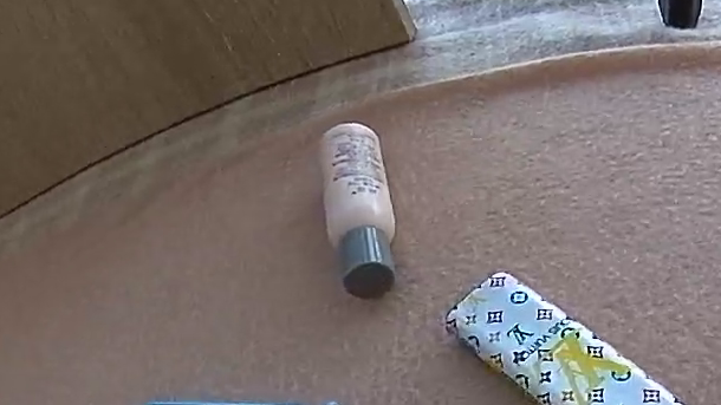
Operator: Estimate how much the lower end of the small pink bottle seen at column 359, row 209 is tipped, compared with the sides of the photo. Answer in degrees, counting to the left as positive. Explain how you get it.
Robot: Ends: lower column 371, row 297; upper column 346, row 123
Result: -8
